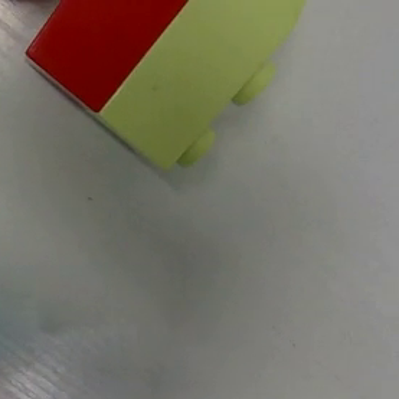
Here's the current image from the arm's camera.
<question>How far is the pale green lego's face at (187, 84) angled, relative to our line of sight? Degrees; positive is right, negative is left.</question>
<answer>15</answer>
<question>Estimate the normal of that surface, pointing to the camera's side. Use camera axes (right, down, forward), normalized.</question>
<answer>x=0.27, y=0.21, z=-0.94</answer>
